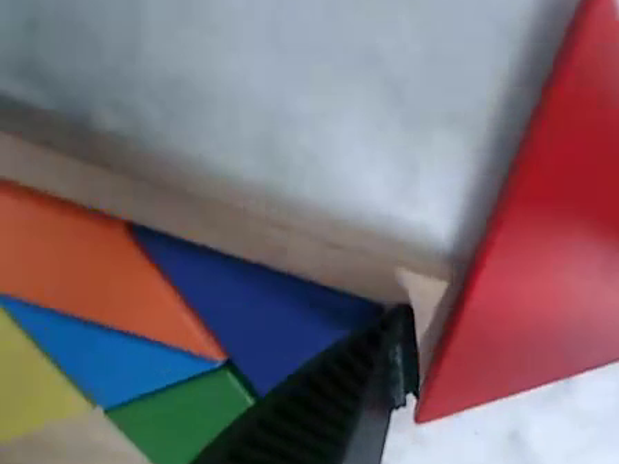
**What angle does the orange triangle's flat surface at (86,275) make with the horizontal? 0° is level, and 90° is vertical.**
3°

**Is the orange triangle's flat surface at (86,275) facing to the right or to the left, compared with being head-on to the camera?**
left

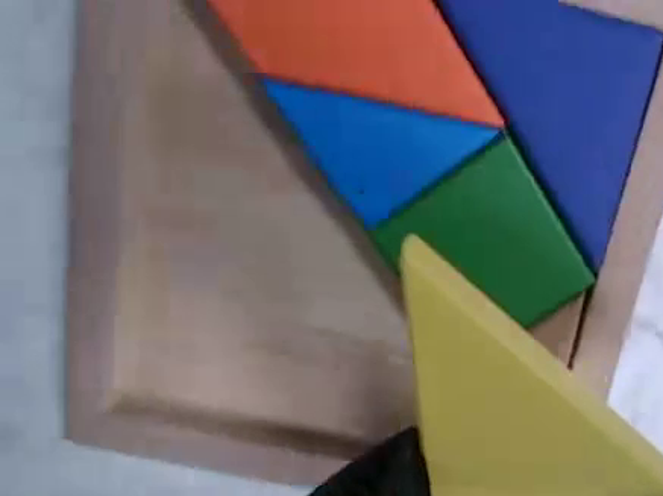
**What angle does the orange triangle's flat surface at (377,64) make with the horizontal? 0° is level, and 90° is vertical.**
1°

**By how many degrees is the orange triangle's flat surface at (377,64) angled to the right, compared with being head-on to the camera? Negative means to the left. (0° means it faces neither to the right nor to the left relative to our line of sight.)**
-9

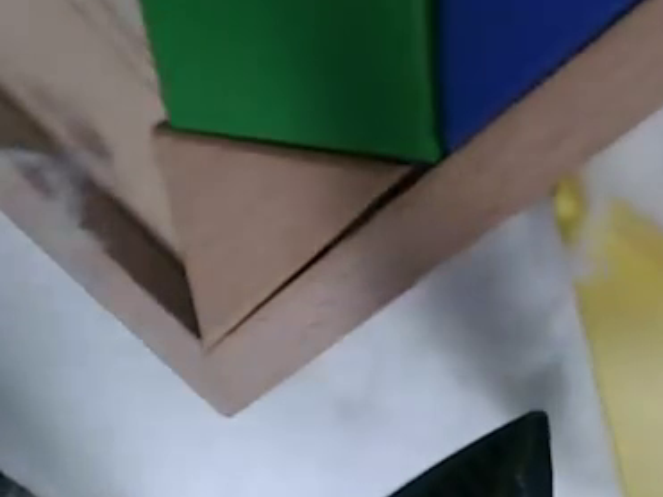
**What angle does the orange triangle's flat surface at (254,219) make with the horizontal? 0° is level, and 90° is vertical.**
2°

